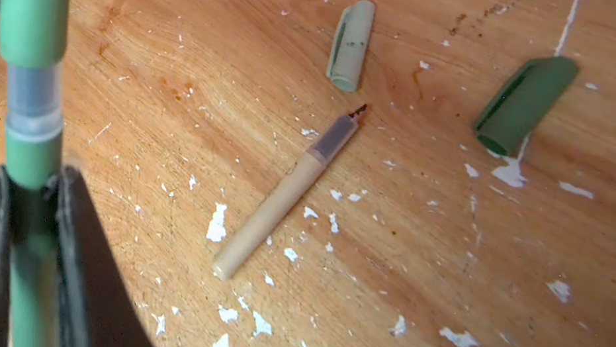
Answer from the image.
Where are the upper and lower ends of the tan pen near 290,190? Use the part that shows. 364,104 and 215,275
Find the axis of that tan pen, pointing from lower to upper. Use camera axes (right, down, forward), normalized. x=0.65, y=-0.73, z=0.21
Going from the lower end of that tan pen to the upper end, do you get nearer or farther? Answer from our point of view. Farther.
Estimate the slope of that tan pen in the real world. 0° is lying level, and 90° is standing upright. 1°.
